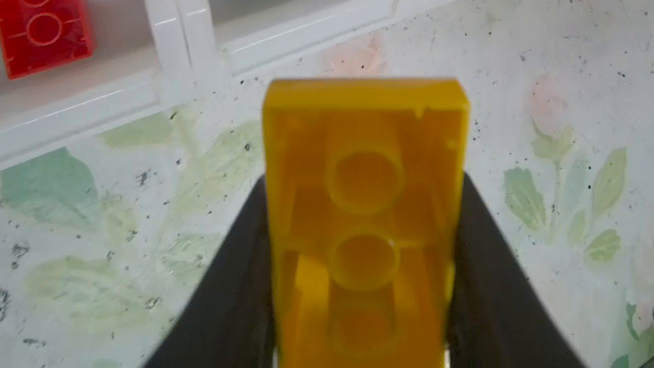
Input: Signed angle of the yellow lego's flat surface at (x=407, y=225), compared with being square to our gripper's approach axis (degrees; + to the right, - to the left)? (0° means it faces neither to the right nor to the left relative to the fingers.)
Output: 2
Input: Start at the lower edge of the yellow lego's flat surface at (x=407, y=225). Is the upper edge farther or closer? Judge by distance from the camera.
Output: closer
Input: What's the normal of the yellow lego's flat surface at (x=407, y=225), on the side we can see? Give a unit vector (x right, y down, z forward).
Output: (-0.04, 0.58, -0.81)
